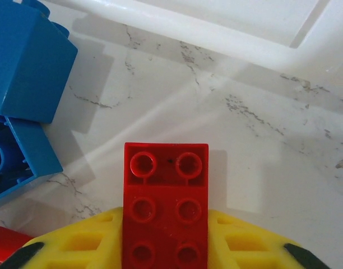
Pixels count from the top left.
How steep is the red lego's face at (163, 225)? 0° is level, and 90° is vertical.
1 deg
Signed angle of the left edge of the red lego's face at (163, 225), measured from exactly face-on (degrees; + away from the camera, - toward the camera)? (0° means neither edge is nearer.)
3
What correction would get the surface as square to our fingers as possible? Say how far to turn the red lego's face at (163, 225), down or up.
Turn it down by 28 deg
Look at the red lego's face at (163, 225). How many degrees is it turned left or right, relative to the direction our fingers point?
Left by 3 deg
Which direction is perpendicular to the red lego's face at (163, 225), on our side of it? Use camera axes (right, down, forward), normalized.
[-0.02, -0.07, -1.00]
